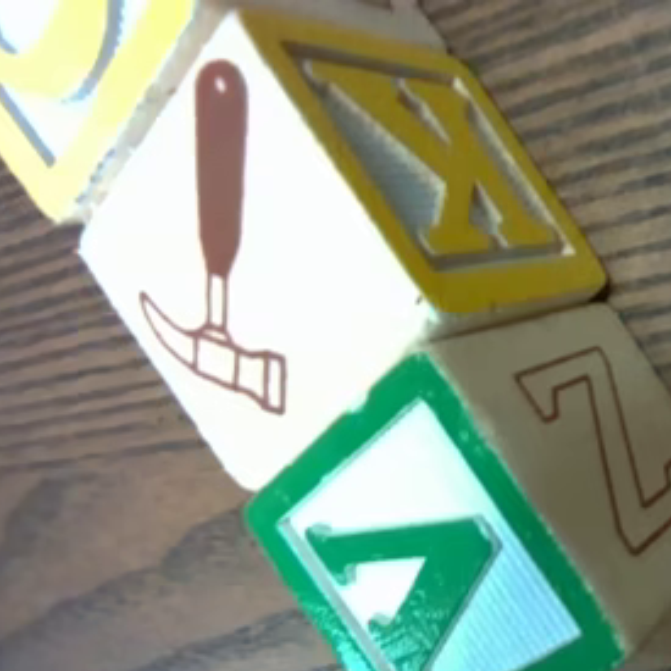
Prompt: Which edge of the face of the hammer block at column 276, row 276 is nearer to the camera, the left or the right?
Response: right

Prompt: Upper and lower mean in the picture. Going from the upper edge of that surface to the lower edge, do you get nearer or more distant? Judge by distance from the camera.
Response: more distant

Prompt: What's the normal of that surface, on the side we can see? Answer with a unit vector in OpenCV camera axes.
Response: [-0.70, 0.19, -0.69]

